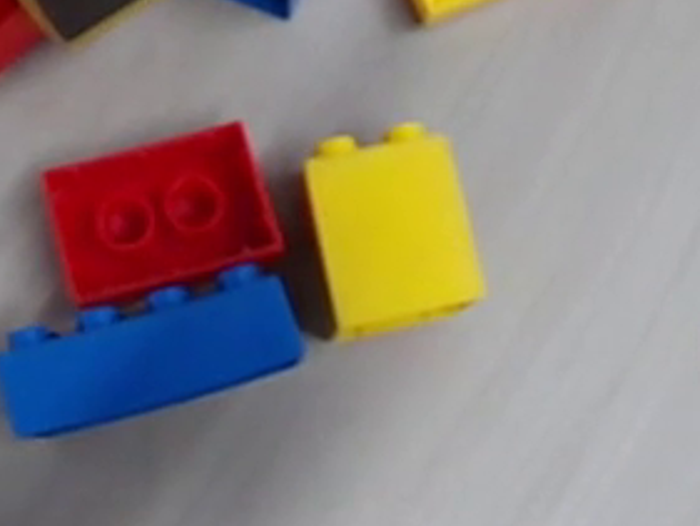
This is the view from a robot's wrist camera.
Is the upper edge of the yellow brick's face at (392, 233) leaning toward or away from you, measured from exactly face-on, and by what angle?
11 deg away from me.
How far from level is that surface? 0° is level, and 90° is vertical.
1 deg.
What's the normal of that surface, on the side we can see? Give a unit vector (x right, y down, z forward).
(0.07, -0.16, -0.99)
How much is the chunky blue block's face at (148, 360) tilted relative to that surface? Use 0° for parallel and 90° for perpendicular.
3 deg.
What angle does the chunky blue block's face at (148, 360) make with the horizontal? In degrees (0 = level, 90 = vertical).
2 deg.
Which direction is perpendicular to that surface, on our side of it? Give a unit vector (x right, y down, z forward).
(0.10, -0.11, -0.99)
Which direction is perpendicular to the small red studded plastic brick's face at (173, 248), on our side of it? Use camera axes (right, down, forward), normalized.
(0.07, -0.23, -0.97)
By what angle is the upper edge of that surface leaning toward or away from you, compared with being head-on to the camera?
14 deg away from me.
